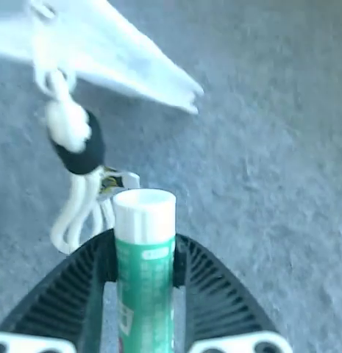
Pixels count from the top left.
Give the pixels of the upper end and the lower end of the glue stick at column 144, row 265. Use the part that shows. column 145, row 188 and column 142, row 352
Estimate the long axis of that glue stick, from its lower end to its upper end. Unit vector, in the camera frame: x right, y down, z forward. x=0.03, y=-0.98, z=-0.18
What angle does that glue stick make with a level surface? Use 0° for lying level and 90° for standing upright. 33°
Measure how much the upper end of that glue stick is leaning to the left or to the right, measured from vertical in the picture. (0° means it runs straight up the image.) To the right by 1°
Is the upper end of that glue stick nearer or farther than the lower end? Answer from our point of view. Nearer
